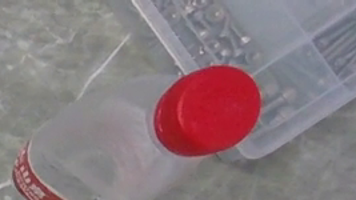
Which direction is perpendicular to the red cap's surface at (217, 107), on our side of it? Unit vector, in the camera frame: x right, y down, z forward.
[0.42, -0.23, -0.88]
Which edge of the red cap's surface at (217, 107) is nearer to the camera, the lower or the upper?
lower
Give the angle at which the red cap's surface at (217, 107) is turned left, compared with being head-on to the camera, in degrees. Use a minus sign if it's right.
-28
